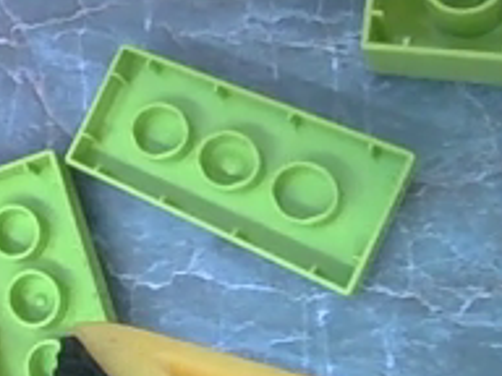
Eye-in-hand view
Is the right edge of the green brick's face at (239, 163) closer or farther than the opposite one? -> Closer.
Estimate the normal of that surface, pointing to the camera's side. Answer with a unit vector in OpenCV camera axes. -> [-0.20, -0.11, -0.97]
